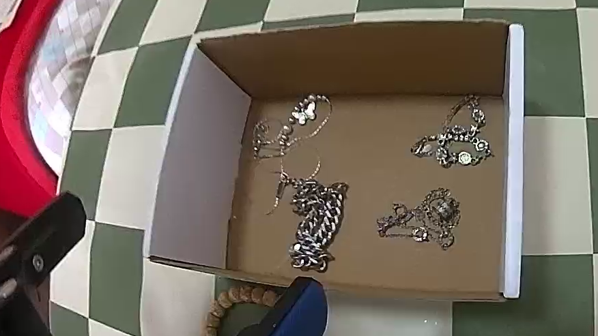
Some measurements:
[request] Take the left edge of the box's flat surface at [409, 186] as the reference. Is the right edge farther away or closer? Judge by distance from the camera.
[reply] Closer
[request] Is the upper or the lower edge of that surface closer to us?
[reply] The lower edge
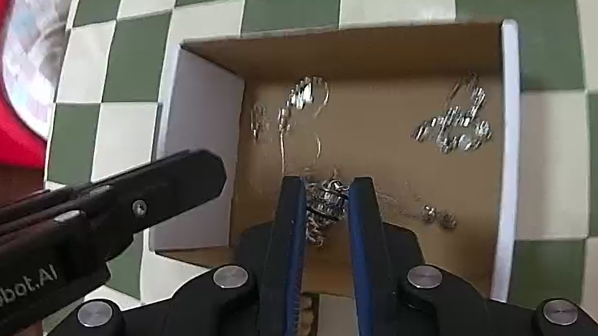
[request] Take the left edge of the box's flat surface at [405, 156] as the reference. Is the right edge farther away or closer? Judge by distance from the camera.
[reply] Closer
